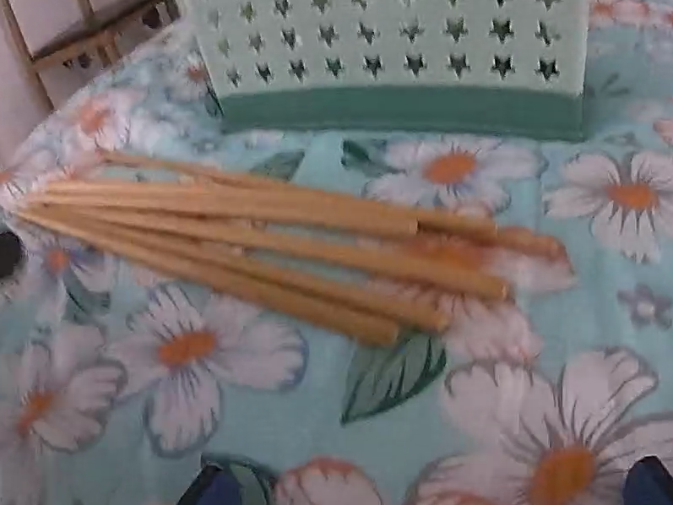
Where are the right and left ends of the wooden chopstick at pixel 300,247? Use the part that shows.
512,289 and 90,211

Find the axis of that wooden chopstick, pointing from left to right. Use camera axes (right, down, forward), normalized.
[0.87, 0.17, -0.45]

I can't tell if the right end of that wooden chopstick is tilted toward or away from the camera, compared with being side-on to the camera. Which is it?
Toward.

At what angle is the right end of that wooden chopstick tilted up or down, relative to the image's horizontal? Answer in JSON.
{"direction": "down", "degrees": 10}

